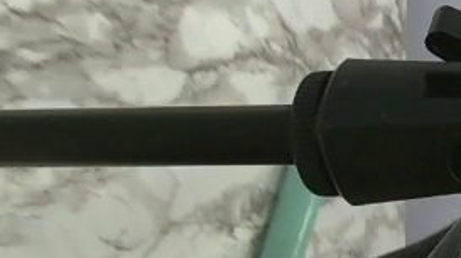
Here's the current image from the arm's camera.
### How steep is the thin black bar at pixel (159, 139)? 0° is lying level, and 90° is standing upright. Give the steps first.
Ends: right (290, 136); left (0, 142)
Axis, left to right (right, down, forward): (0.86, -0.03, -0.51)
Up: (0.82, 0.00, -0.57)
Result: 85°

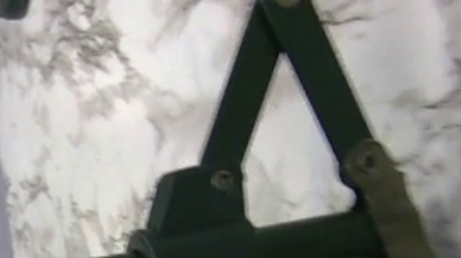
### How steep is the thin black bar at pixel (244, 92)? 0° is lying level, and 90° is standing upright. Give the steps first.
Ends: upper (271, 6); lower (221, 169)
Axis, lower to upper (right, down, forward): (0.21, -0.86, 0.46)
Up: (-0.88, 0.10, -0.46)
Result: 29°

